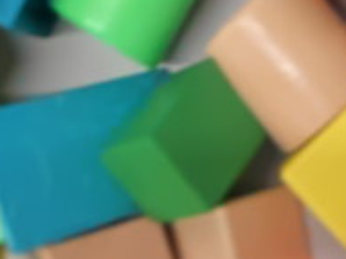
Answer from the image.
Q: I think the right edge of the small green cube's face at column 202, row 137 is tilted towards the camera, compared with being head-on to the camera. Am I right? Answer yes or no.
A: No.
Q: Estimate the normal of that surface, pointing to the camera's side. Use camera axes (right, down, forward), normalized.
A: [0.63, -0.21, -0.75]
